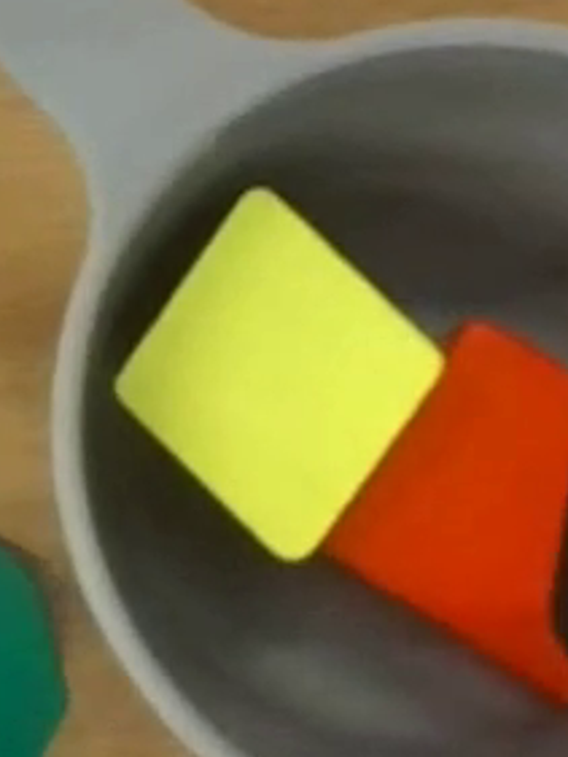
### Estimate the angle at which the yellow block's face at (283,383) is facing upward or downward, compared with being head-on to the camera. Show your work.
Normal (right, down, forward): x=0.12, y=0.04, z=-0.99
Result: down by 3°

